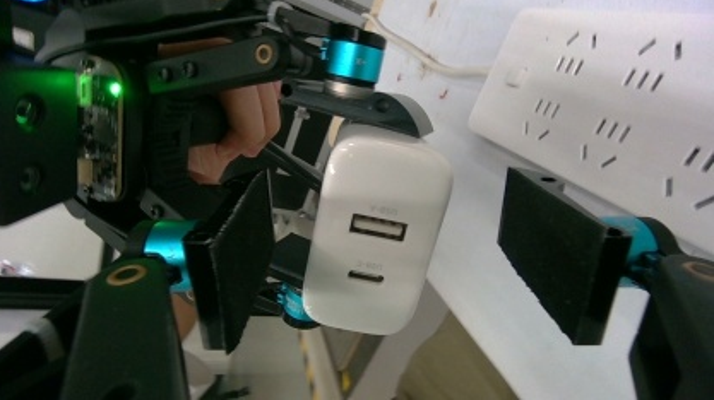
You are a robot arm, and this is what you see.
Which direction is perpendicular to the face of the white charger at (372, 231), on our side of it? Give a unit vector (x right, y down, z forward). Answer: (-0.03, 0.23, -0.97)
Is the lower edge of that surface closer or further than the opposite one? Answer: Further
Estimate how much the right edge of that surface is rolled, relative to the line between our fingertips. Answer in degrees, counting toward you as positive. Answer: 3
